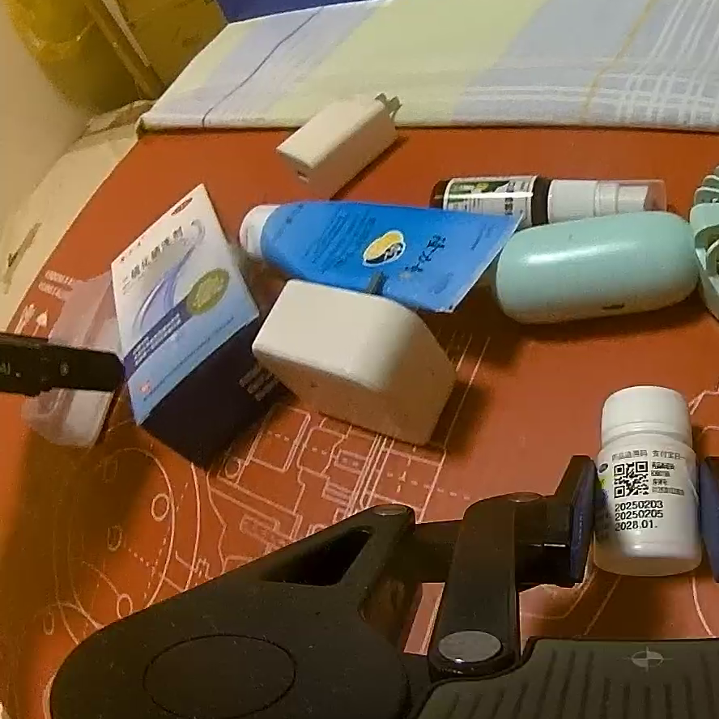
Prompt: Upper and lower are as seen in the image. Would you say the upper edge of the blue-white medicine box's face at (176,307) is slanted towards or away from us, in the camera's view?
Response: away

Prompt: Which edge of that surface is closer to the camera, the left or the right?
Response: right

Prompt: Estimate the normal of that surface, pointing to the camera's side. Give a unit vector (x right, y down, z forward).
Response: (-0.46, -0.52, -0.72)

